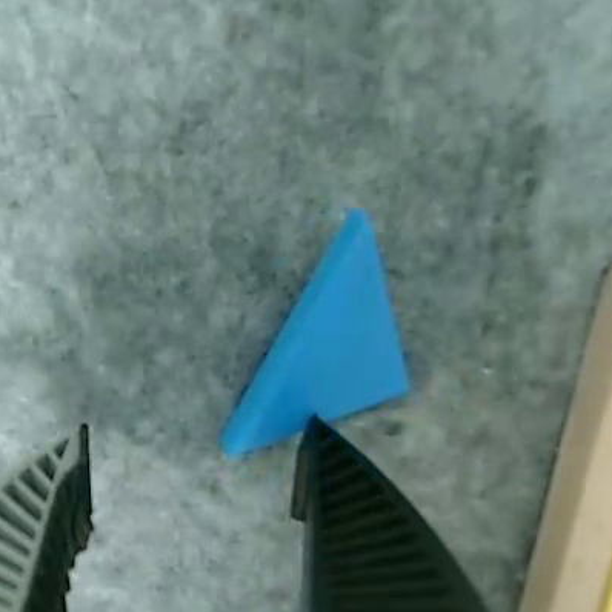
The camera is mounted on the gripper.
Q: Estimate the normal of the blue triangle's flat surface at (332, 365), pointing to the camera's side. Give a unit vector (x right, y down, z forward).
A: (0.35, 0.28, -0.90)
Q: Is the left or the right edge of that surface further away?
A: Right
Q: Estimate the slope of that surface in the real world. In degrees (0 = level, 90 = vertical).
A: 8°
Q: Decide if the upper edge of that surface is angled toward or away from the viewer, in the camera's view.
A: Toward
